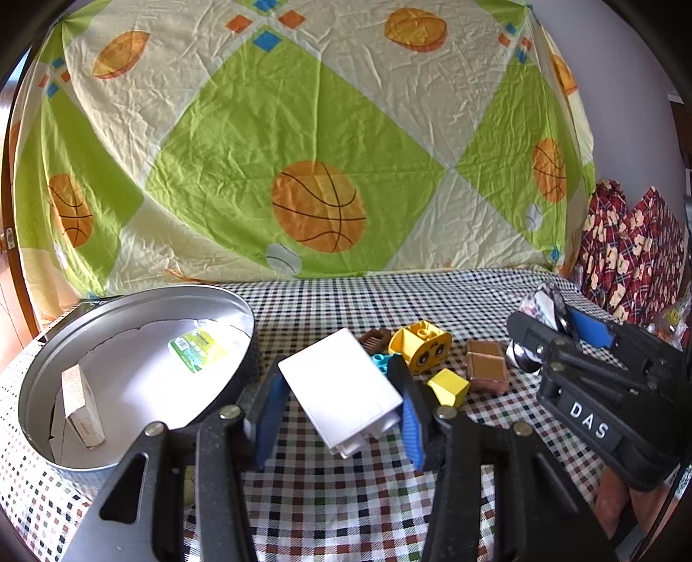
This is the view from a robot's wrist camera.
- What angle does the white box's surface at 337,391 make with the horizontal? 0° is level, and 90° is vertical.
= 28°
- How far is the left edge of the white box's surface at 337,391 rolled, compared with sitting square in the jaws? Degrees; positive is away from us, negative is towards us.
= 1
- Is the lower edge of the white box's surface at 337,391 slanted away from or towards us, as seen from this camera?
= Towards
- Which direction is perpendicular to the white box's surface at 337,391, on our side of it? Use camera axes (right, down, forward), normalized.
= [0.02, -0.65, -0.76]
